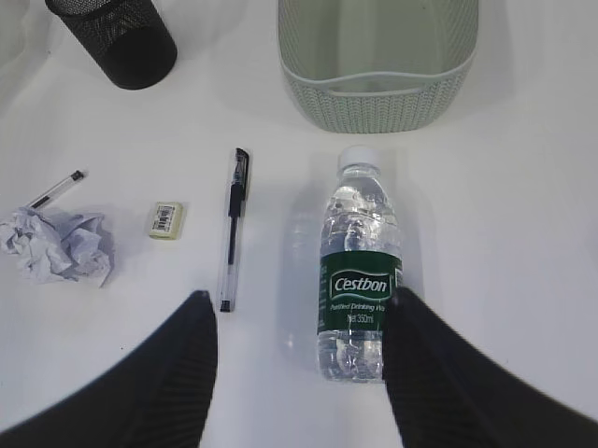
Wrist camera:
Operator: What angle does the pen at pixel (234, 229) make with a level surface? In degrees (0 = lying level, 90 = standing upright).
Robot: 4°.
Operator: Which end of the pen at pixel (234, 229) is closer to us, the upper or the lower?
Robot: The lower end.
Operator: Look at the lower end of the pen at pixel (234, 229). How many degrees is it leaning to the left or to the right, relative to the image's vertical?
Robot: To the left by 6°.
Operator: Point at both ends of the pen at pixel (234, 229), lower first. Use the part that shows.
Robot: (226, 311) and (242, 149)
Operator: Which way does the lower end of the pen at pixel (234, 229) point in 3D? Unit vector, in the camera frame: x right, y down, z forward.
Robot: [-0.05, 0.96, -0.28]
